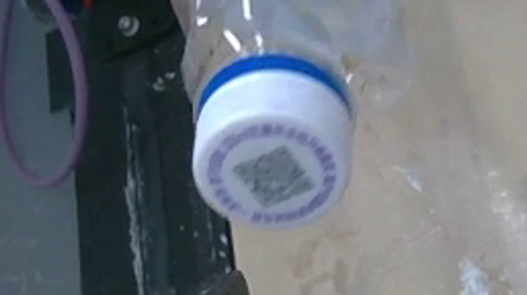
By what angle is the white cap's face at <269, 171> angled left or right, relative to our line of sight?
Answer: Left by 4°
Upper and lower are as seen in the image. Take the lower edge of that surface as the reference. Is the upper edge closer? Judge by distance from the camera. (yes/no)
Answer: Yes
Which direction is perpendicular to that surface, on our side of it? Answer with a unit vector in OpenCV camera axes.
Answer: [-0.06, 0.60, -0.80]
